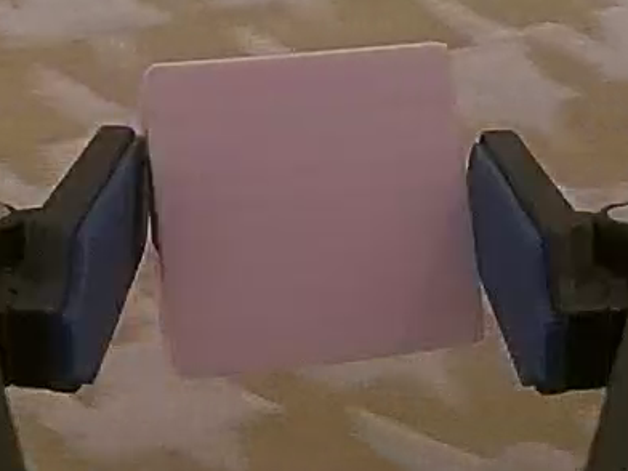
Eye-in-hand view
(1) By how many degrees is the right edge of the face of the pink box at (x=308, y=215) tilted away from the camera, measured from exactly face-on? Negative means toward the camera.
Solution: 7
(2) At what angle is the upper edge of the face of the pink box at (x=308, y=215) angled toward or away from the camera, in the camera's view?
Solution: 3 degrees toward.
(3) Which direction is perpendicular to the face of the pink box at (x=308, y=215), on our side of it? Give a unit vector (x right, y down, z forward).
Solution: (0.12, 0.08, -0.99)
